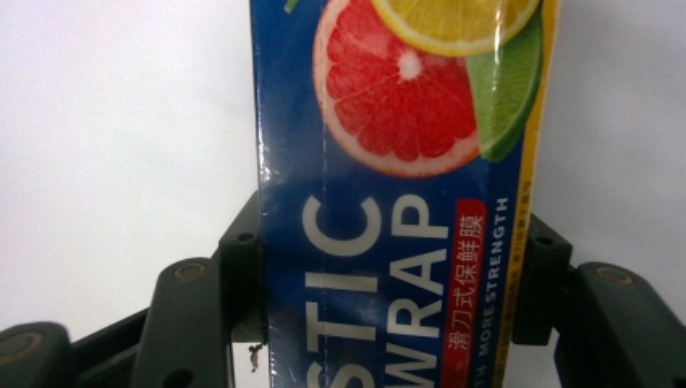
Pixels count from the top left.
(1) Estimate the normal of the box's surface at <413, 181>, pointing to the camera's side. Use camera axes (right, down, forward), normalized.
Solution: (-0.14, 0.24, -0.96)
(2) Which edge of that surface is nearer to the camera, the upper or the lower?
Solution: the upper edge
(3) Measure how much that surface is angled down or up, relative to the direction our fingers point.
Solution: up by 4 degrees
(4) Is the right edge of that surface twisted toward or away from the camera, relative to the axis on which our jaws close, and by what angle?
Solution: toward the camera by 8 degrees
